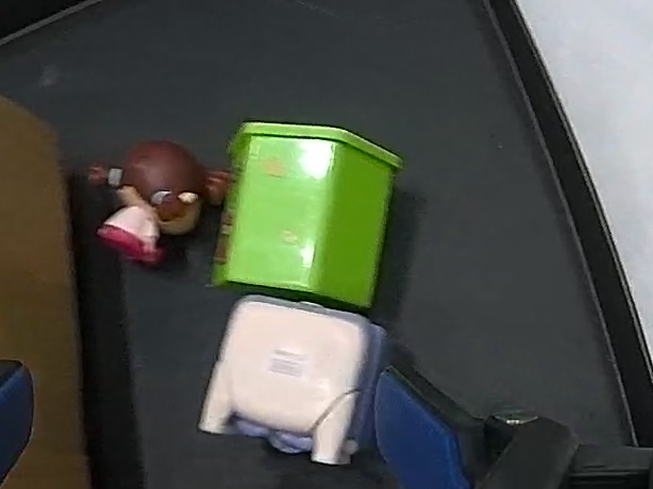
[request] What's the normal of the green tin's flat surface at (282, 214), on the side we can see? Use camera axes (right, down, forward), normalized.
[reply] (-0.23, -0.19, -0.95)
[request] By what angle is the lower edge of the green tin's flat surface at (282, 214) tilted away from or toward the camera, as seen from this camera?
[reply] toward the camera by 14°
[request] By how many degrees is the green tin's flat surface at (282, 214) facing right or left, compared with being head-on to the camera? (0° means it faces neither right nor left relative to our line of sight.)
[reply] left by 17°
